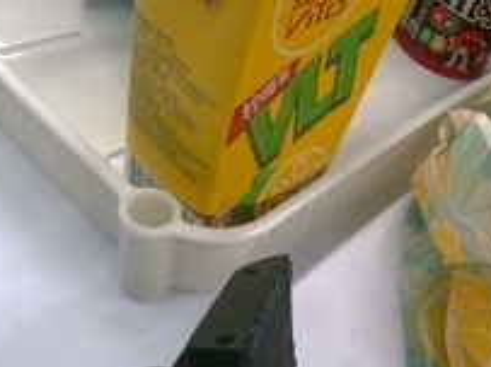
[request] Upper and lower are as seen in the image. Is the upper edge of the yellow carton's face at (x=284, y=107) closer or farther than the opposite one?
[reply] closer
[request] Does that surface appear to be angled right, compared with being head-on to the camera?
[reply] yes
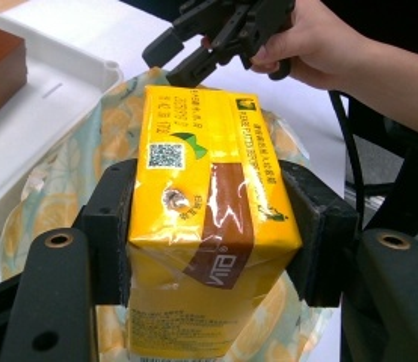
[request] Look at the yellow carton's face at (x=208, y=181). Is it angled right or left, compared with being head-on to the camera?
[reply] right
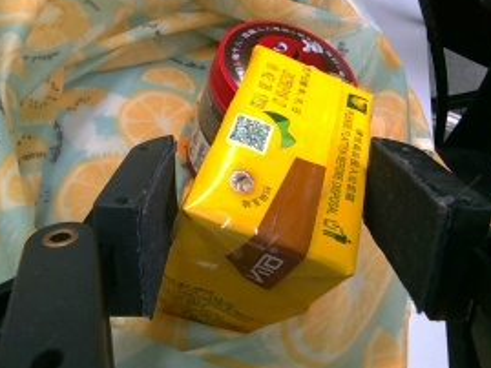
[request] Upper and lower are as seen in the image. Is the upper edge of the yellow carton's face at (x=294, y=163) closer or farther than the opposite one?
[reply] farther
